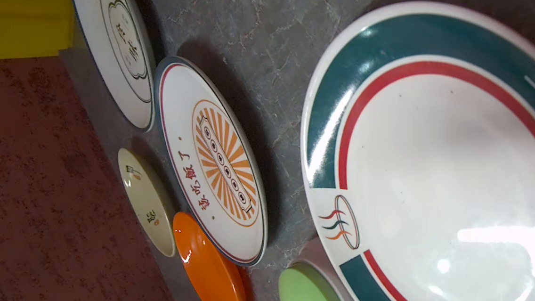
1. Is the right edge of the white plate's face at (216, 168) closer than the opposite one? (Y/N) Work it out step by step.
Normal (right, down, forward): [-0.85, 0.27, -0.44]
Result: Y
